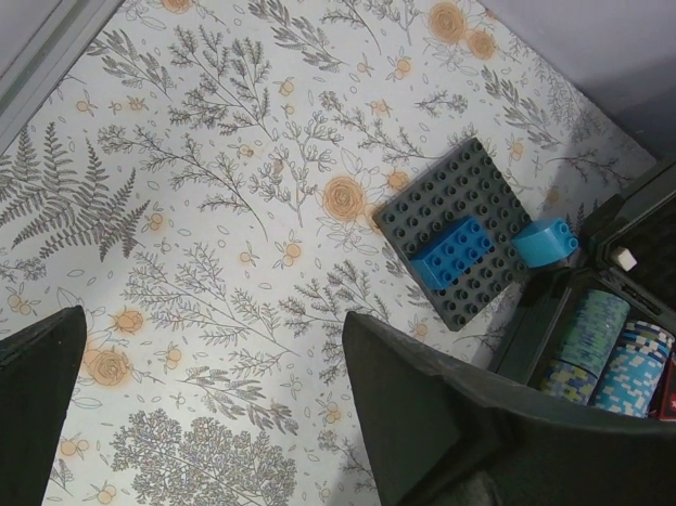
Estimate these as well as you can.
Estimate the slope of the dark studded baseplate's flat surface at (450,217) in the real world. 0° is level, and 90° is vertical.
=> 1°
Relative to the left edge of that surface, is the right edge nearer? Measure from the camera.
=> No
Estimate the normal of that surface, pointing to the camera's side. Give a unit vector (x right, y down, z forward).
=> [0.42, -0.06, -0.91]
